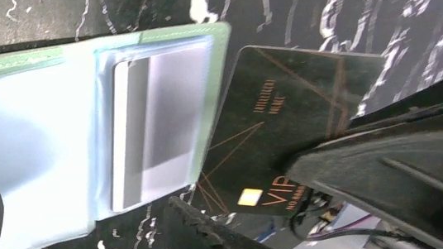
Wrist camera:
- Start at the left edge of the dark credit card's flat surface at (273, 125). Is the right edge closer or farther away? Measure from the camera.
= farther away
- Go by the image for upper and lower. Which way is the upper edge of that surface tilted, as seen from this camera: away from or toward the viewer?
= toward the viewer
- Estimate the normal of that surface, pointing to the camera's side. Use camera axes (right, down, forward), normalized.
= [0.22, 0.53, -0.82]
